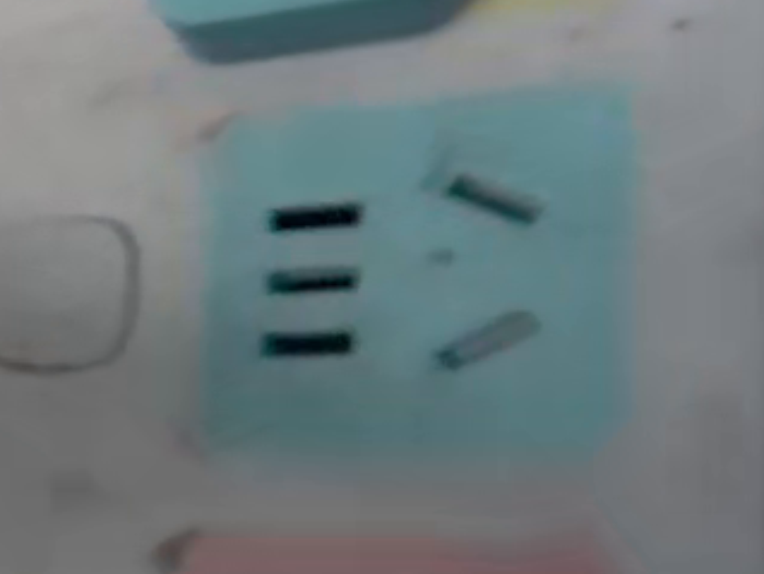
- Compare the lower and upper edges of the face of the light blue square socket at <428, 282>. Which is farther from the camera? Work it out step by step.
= Normal (right, down, forward): [-0.13, -0.30, -0.94]
Result: Upper
